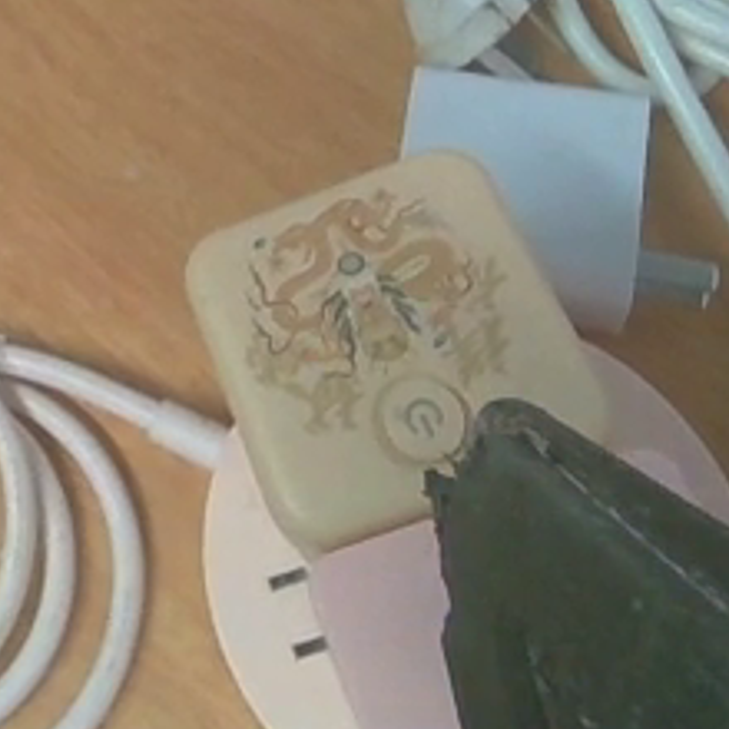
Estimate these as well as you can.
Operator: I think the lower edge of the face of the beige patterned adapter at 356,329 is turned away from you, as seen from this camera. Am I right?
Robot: No.
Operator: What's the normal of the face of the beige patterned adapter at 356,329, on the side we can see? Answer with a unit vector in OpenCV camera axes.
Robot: (-0.05, -0.23, -0.97)
